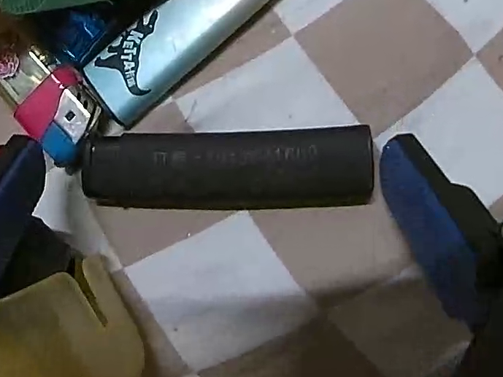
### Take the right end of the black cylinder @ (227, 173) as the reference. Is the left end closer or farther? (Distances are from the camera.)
Farther

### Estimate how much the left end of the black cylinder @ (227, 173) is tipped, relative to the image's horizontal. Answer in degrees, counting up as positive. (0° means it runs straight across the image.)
-1

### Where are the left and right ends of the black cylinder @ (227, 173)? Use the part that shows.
(81, 170) and (373, 165)

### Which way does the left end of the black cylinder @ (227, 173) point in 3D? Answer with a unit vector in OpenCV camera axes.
x=-0.99, y=0.02, z=0.10

